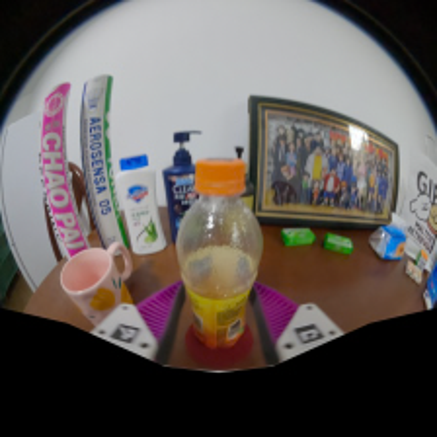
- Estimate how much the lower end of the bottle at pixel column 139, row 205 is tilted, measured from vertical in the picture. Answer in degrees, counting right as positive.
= 10
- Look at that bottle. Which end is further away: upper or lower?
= The lower end
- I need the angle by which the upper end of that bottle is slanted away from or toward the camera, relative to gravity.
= Away from the camera by 1°
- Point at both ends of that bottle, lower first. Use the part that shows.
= column 150, row 253 and column 133, row 156
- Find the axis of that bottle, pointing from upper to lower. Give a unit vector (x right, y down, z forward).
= [0.00, 0.90, 0.44]
